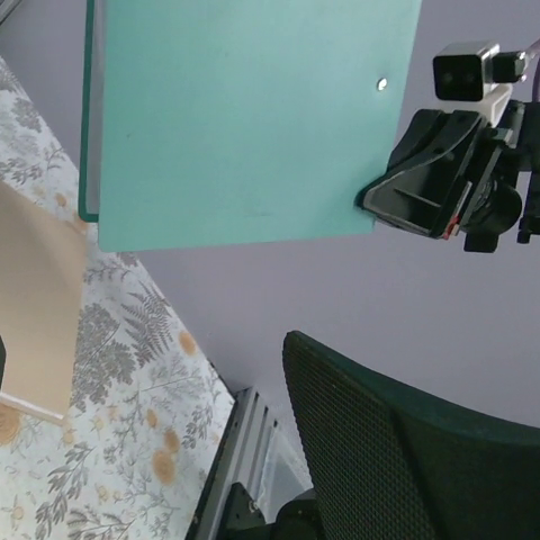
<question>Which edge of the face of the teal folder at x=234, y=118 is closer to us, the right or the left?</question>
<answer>left</answer>
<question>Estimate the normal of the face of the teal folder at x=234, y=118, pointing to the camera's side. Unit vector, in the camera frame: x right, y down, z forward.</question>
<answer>x=0.66, y=0.32, z=-0.68</answer>
